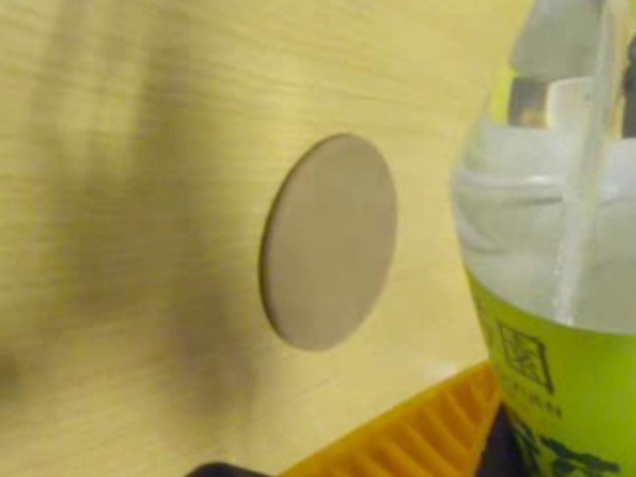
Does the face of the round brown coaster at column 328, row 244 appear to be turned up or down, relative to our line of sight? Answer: Down
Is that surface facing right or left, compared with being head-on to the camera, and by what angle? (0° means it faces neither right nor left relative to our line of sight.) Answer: Right by 59 degrees
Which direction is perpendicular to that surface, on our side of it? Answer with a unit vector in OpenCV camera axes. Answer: x=0.82, y=0.25, z=-0.51
